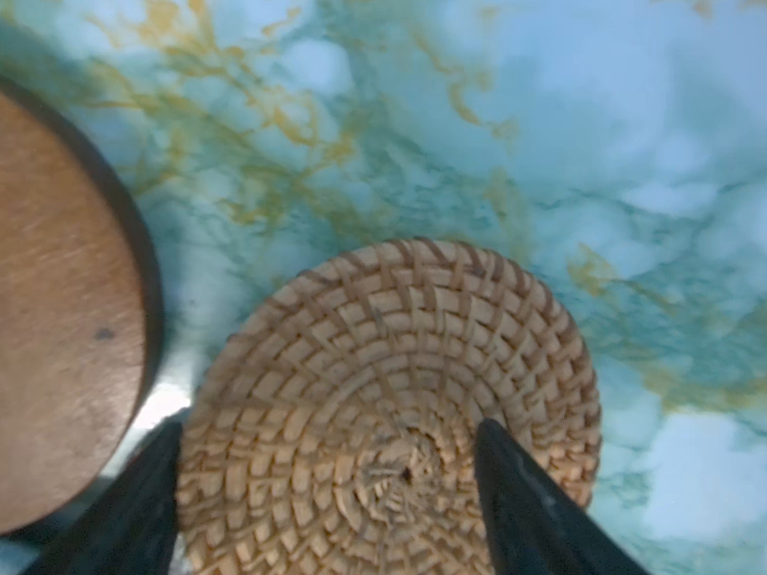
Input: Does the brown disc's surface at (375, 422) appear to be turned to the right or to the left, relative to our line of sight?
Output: Right
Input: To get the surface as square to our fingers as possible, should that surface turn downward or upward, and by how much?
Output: Turn it 18° down
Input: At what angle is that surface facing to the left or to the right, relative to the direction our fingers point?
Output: 9° right
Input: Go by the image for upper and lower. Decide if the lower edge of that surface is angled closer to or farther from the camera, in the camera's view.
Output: Farther
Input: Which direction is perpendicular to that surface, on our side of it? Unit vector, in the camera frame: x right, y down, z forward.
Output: [0.29, 0.28, -0.91]
